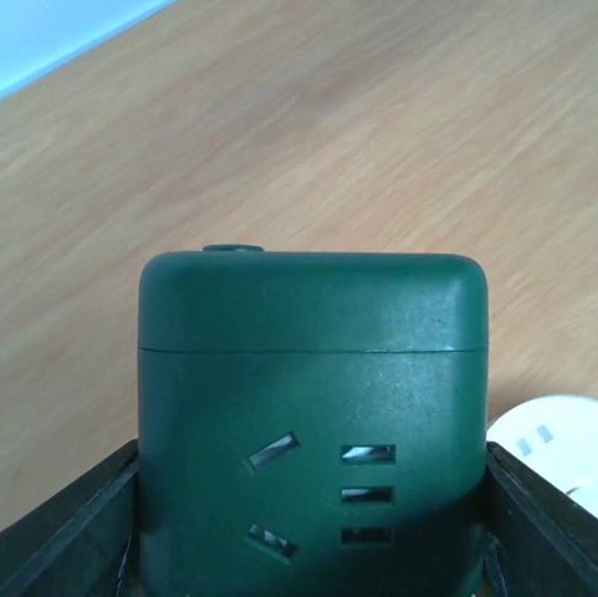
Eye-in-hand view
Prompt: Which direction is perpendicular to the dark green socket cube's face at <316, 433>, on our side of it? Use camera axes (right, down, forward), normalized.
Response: x=0.01, y=0.00, z=-1.00

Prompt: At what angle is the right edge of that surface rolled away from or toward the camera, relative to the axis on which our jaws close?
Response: away from the camera by 3 deg

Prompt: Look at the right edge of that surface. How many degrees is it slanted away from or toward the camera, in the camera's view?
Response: away from the camera by 3 deg

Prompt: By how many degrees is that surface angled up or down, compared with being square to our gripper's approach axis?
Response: up by 26 deg

